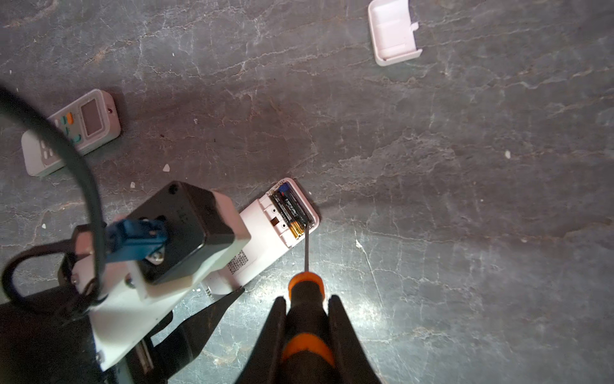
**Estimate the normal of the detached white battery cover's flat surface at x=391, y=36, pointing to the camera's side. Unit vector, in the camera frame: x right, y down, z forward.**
(-0.12, -0.03, -0.99)

